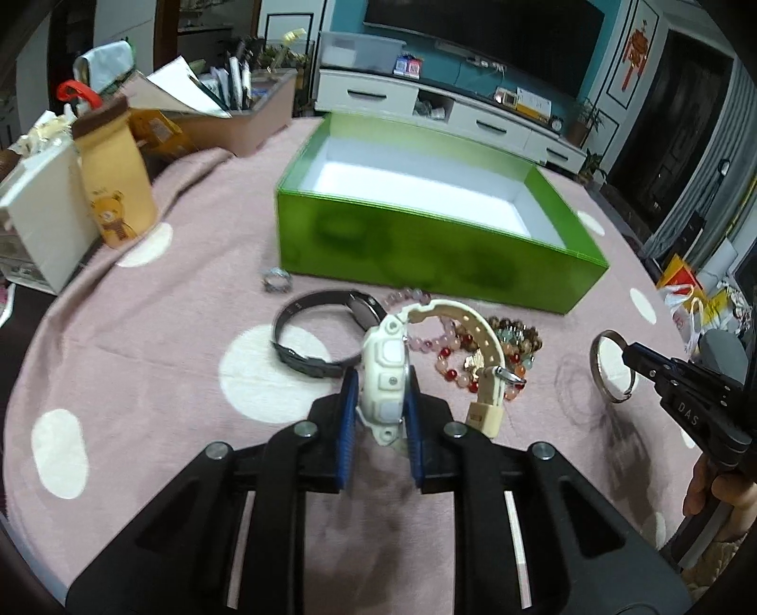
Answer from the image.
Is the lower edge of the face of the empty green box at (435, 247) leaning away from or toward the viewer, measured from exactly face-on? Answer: away from the viewer
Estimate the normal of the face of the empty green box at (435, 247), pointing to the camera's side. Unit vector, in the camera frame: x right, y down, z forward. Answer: x=-0.03, y=0.80, z=-0.60
